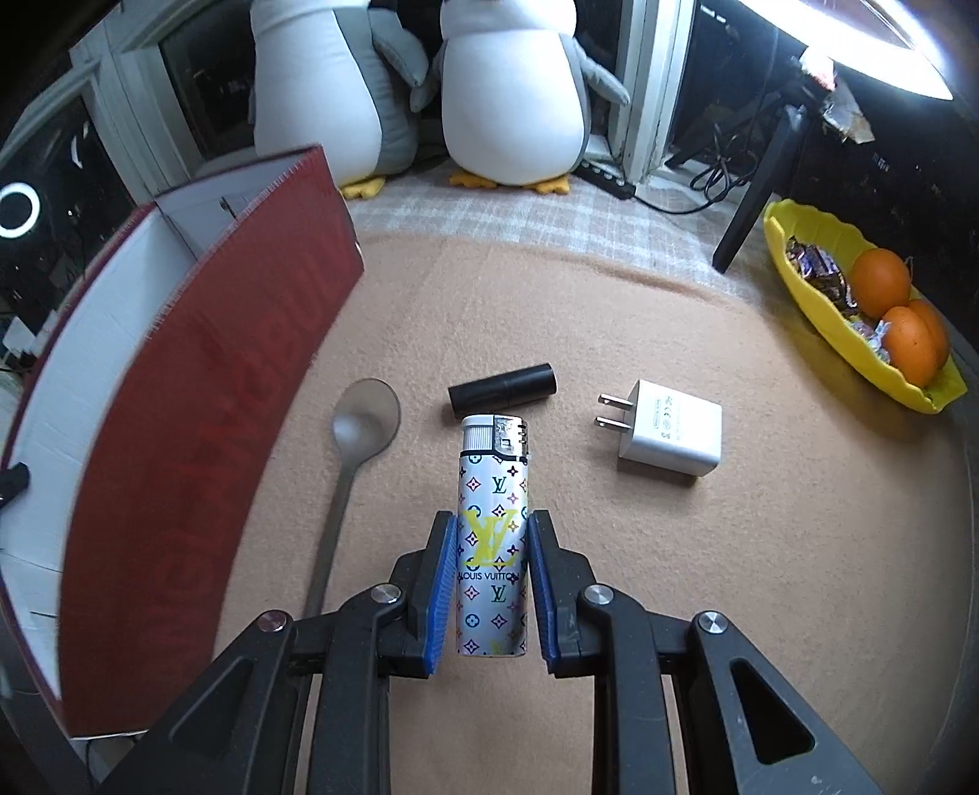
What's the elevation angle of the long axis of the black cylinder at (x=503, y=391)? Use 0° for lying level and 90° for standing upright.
1°
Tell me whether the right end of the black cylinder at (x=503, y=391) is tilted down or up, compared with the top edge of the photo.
up
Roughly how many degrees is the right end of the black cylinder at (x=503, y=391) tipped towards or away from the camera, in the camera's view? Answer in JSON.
{"direction": "away", "degrees": 7}
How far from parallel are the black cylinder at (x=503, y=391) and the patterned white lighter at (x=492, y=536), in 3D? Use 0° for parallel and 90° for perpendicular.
73°
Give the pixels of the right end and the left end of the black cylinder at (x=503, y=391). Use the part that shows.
(x=555, y=378) and (x=451, y=404)
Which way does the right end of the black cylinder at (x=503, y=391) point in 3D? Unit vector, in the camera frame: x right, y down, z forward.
[0.96, -0.25, 0.08]
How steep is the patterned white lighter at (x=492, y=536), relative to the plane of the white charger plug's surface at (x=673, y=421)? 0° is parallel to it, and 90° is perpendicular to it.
6°
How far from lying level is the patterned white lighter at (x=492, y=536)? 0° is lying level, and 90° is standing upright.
7°
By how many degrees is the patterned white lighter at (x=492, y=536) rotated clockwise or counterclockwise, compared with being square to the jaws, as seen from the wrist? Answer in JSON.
{"direction": "clockwise", "degrees": 2}
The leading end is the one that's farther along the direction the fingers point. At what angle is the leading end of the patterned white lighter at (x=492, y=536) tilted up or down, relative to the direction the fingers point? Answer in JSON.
{"direction": "up", "degrees": 57}
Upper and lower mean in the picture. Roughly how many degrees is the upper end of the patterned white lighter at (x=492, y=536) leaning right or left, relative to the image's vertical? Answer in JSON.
{"direction": "right", "degrees": 2}
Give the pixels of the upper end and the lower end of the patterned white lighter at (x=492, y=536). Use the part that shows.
(x=496, y=415) and (x=488, y=656)
